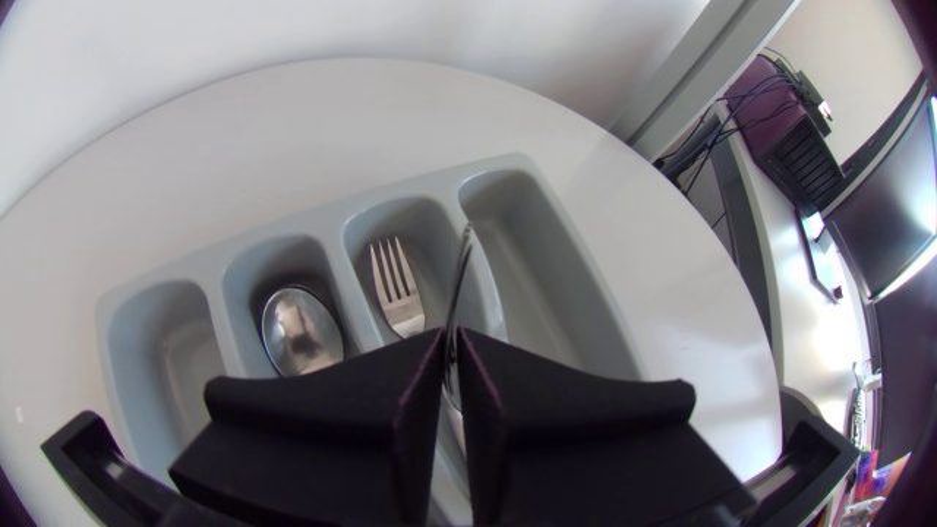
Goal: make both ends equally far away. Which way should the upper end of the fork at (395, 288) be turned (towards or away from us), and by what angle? Turn it towards us by 6°
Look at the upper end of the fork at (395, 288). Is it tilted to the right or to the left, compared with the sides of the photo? To the left
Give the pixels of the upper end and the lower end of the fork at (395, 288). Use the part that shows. (382, 239) and (409, 336)
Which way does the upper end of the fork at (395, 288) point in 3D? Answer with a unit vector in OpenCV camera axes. [-0.29, -0.95, 0.12]
